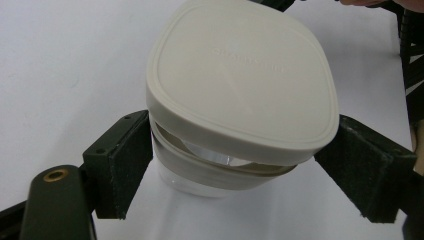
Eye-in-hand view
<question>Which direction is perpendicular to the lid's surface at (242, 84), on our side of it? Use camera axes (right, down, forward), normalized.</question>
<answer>[0.19, -0.46, -0.87]</answer>
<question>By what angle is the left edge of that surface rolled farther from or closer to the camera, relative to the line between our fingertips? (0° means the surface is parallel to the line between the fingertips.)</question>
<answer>Closer to the camera by 11 degrees</answer>
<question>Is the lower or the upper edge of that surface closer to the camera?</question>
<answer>The lower edge</answer>
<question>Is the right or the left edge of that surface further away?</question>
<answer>The right edge</answer>
